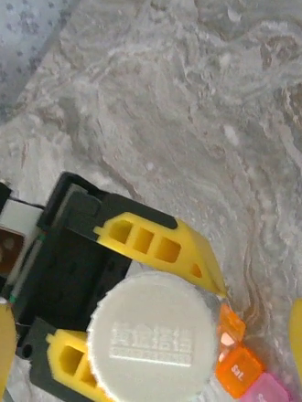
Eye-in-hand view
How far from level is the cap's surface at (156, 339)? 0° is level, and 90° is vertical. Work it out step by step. Normal (right, down, forward): (-0.02, -0.22, -0.98)
Up: (-0.49, -0.26, -0.83)
Result: 29°
